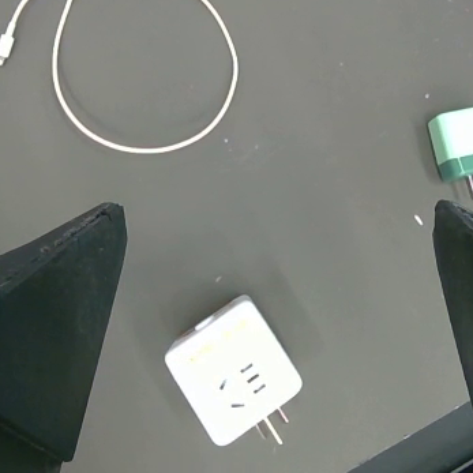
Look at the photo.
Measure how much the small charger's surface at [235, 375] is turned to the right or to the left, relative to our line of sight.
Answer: Right by 2 deg.
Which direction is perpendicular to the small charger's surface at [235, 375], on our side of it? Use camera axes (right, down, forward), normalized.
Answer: [0.04, -0.01, -1.00]
